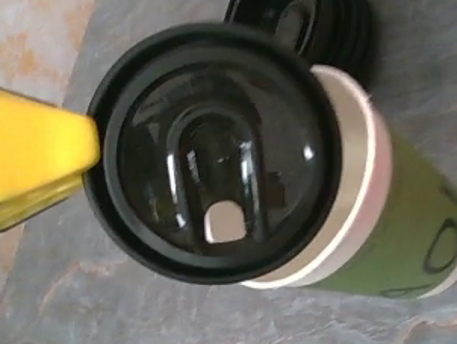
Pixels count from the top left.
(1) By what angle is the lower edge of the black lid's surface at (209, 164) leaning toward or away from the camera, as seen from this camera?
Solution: toward by 2°
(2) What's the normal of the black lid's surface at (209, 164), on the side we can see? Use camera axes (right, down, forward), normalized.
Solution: [0.01, -0.01, -1.00]
